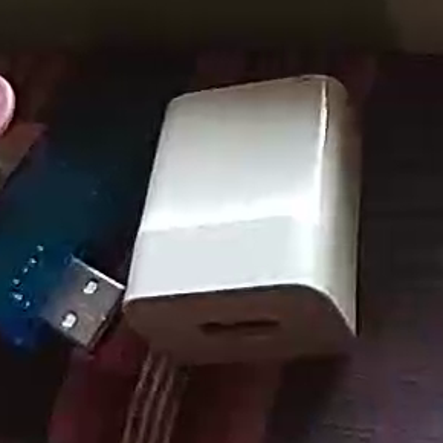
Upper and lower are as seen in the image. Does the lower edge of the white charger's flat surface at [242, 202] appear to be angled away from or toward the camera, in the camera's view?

Toward.

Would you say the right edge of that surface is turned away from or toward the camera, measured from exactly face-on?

Toward.

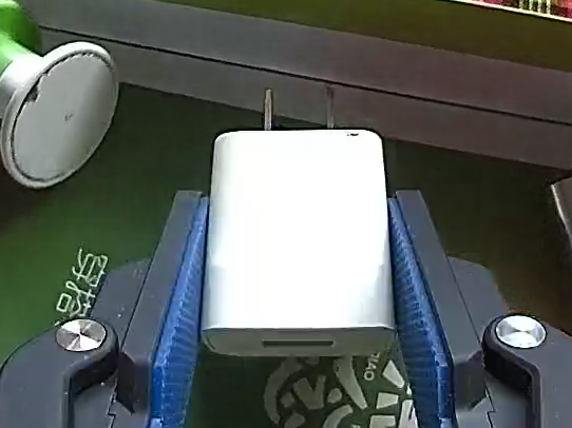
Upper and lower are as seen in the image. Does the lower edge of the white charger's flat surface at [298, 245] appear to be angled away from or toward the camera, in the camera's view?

Toward.

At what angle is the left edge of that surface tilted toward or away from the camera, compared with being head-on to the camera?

Away by 1 degree.

